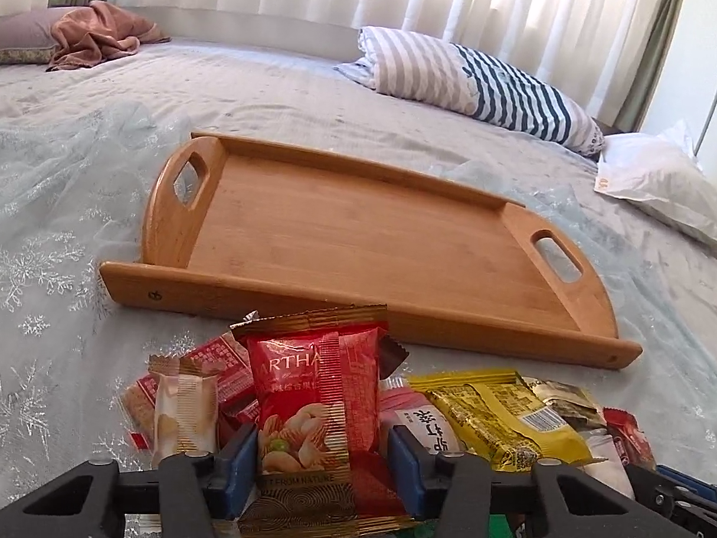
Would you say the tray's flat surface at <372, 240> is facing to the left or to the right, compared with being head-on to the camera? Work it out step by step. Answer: Normal (right, down, forward): [0.27, -0.81, -0.52]
Result: Right
